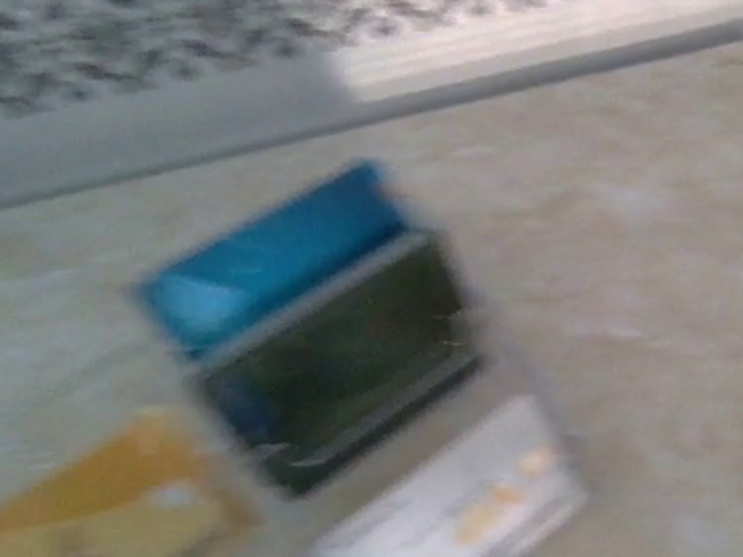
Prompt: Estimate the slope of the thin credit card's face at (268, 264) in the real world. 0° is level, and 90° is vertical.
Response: 40°

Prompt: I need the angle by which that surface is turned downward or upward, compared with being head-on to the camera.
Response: Up by 11°

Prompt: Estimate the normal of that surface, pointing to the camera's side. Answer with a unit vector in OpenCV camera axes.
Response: [0.07, -0.18, -0.98]

